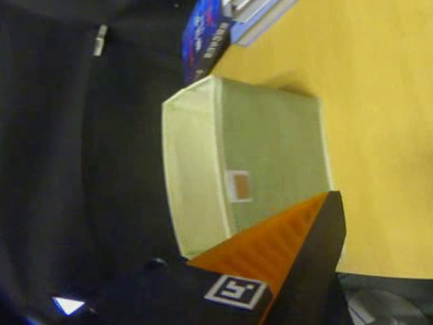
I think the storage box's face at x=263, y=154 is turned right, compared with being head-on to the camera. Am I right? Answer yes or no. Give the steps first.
Normal (right, down, forward): x=0.45, y=-0.10, z=-0.89
Result: yes
